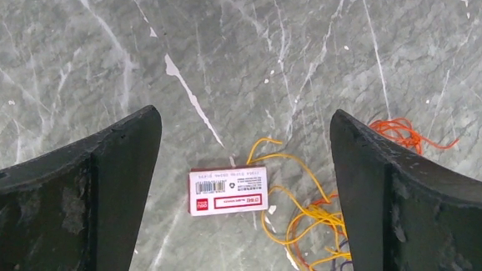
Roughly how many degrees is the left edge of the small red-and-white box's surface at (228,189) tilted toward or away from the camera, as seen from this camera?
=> 7 deg toward
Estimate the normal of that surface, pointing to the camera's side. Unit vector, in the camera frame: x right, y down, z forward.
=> [0.15, 0.04, -0.99]
